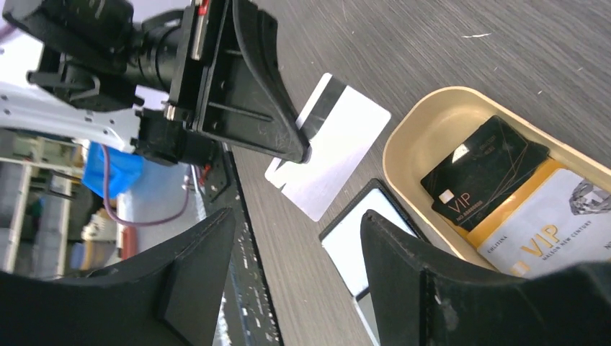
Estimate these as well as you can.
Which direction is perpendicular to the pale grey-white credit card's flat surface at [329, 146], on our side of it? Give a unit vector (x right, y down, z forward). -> x=-0.47, y=0.00, z=-0.89
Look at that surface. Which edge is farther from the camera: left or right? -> The left edge.
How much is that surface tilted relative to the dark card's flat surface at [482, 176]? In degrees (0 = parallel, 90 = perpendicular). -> 22 deg.
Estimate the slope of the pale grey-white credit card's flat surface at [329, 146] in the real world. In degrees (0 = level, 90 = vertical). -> 21 deg.
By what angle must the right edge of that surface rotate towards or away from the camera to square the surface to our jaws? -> Turn it away from the camera by 29 deg.
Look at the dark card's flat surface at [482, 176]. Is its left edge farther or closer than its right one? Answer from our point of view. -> Farther.
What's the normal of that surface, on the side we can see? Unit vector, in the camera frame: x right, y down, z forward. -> x=-0.70, y=-0.20, z=-0.68
